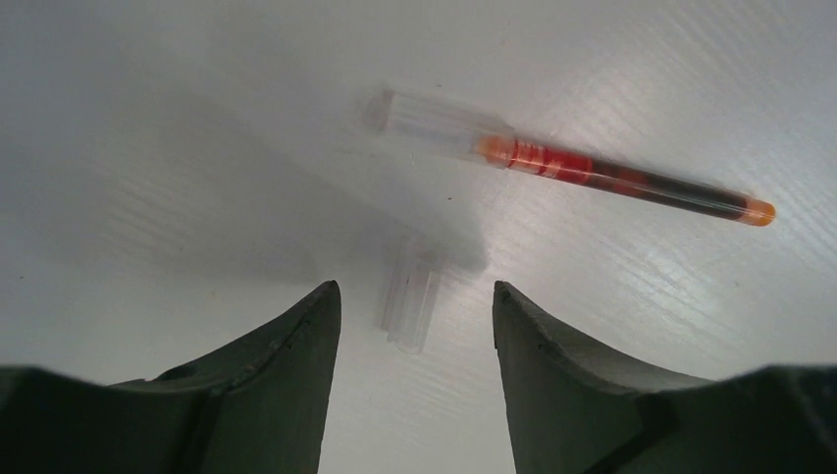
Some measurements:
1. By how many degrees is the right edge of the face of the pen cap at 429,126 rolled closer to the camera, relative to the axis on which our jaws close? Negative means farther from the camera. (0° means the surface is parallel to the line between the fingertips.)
-5
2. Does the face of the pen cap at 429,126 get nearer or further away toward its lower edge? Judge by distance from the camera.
Further away.
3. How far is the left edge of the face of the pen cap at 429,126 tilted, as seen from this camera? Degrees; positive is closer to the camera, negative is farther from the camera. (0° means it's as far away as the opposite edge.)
6
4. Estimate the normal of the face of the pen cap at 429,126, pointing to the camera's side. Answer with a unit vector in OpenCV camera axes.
[0.08, 0.42, -0.90]
